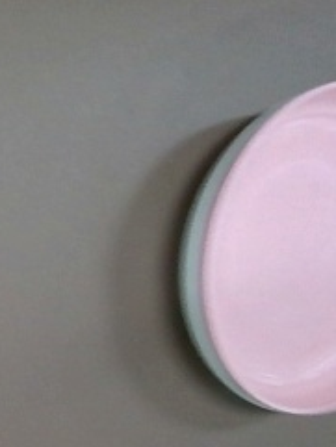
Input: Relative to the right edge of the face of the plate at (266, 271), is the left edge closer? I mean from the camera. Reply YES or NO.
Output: YES
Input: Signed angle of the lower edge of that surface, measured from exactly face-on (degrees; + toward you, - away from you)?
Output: 1
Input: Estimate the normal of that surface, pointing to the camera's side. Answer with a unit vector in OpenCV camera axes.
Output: [0.70, -0.07, -0.71]
